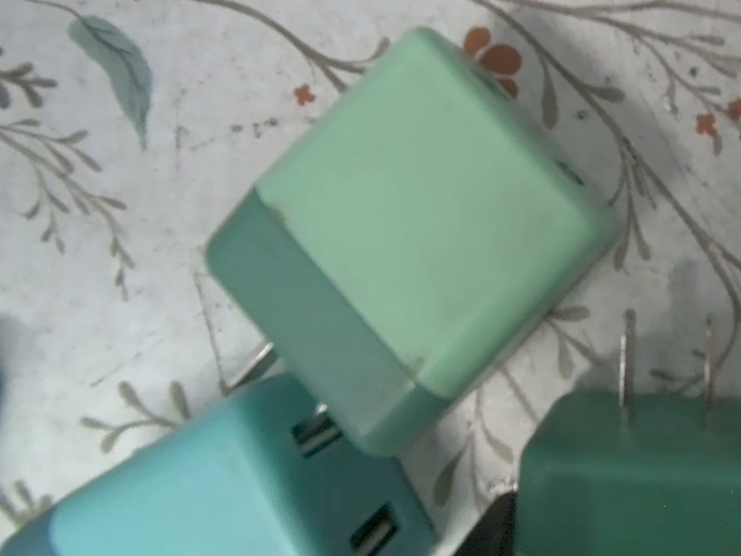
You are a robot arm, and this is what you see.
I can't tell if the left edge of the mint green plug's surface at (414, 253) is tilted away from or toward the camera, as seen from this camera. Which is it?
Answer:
away
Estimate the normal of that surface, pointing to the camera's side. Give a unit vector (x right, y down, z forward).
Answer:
(-0.50, 0.06, -0.86)
